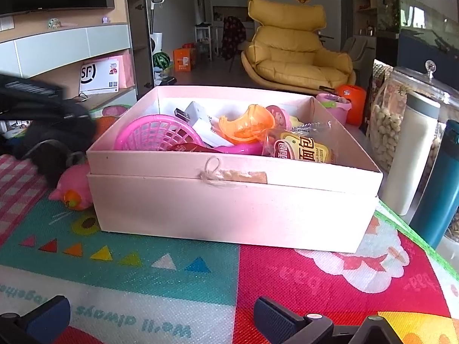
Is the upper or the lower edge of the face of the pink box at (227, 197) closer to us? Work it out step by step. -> Normal (right, down, forward): (-0.02, 0.43, -0.90)
Result: upper
